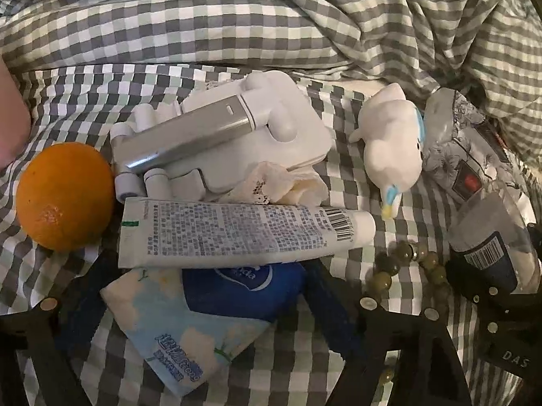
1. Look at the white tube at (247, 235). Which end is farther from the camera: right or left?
right
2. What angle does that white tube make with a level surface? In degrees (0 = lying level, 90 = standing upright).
8°
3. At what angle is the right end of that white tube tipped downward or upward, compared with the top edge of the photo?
up by 1°
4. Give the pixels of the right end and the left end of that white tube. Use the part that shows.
(375, 228) and (119, 233)
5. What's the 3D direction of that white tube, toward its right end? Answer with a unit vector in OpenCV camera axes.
[0.91, 0.02, 0.41]
